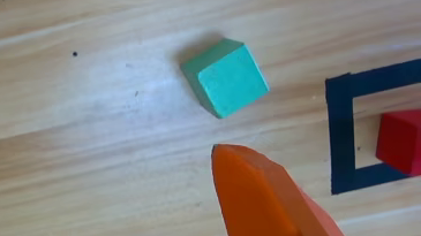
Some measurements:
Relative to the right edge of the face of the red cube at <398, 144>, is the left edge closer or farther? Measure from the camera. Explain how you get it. Normal (right, down, forward): x=-0.96, y=0.05, z=-0.27
Result: Farther.
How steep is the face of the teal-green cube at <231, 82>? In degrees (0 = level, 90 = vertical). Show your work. Normal (right, down, forward): x=0.28, y=0.24, z=-0.93
Up: x=0.30, y=0.25, z=-0.92
Result: 1 degree.
